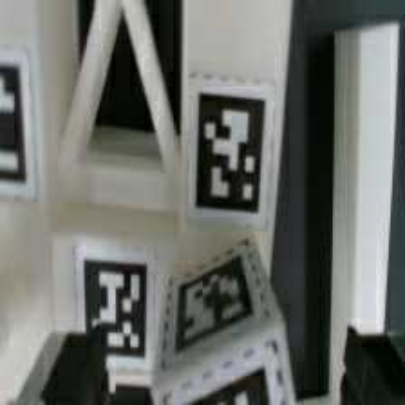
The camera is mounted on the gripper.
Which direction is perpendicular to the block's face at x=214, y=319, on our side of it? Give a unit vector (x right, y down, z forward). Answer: x=-0.30, y=-0.90, z=-0.30
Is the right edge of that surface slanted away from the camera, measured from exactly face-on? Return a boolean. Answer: False
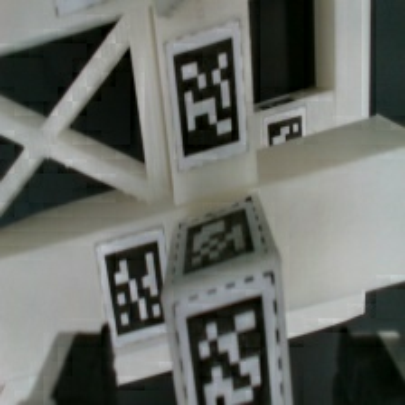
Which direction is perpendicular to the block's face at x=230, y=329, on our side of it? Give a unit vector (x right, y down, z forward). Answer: x=0.00, y=0.30, z=-0.96
